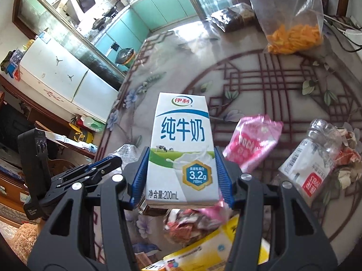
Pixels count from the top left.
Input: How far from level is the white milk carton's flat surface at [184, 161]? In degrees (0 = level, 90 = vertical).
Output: 32°
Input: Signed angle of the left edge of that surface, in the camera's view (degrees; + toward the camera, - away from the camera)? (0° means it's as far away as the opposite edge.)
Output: 5
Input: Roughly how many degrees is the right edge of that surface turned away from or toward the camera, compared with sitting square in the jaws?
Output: away by 4°
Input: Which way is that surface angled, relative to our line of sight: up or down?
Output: up
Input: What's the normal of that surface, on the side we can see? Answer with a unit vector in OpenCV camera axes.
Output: [0.06, -0.53, -0.85]
